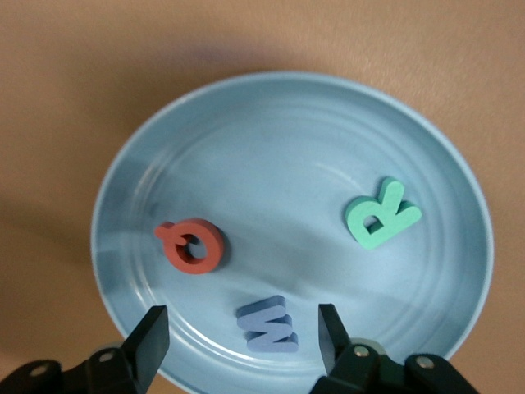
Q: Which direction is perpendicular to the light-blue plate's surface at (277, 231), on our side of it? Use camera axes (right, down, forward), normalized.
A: [-0.09, 0.33, -0.94]
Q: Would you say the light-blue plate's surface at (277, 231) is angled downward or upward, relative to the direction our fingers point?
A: down
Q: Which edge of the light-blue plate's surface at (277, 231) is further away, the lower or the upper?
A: lower
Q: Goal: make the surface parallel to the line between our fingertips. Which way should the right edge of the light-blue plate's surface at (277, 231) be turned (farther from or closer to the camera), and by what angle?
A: turn it farther from the camera by 5 degrees
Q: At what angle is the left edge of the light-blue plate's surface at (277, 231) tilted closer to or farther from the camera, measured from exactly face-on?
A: farther by 3 degrees
